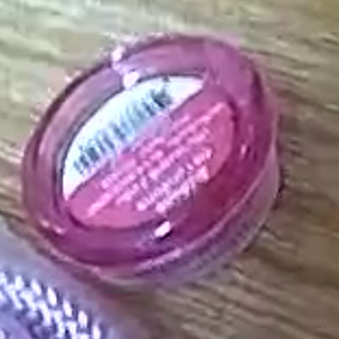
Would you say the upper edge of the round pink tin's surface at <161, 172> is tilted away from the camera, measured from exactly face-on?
yes
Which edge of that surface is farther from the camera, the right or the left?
left
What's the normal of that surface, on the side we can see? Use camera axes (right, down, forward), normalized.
(-0.39, -0.61, -0.69)
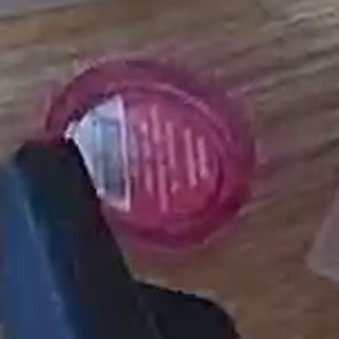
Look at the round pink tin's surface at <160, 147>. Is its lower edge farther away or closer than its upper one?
closer
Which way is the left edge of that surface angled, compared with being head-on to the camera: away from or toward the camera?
toward
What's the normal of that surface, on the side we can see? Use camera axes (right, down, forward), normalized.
(0.28, -0.55, -0.79)
